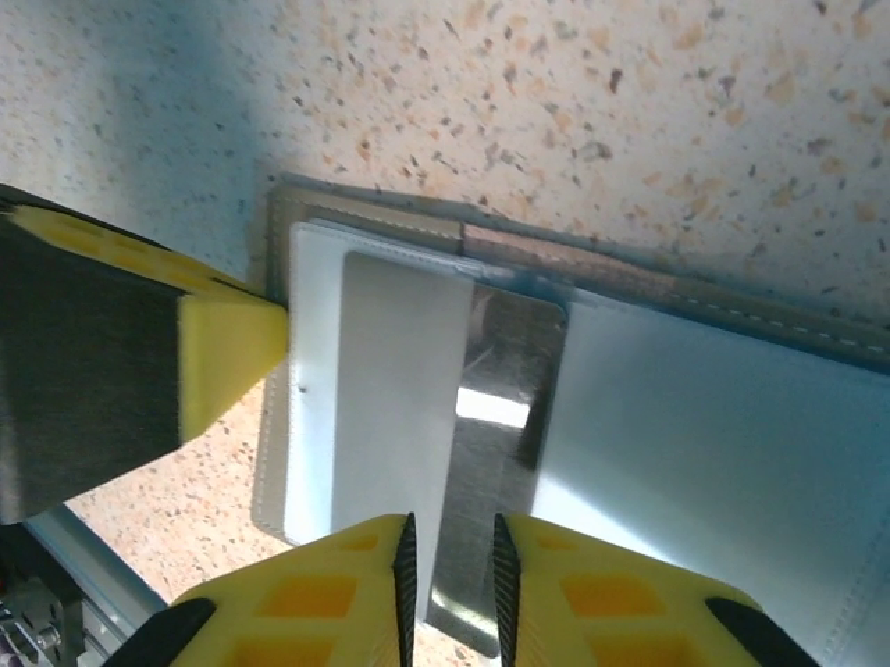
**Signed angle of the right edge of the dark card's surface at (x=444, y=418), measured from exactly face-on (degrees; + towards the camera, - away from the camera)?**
36

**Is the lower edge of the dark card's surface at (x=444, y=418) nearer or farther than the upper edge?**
farther

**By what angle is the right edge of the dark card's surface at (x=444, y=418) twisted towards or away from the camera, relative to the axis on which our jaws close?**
towards the camera by 33°

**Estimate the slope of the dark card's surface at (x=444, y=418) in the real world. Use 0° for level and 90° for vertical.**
1°

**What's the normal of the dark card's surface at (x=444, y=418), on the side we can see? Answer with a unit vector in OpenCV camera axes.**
(-0.55, 0.22, -0.81)

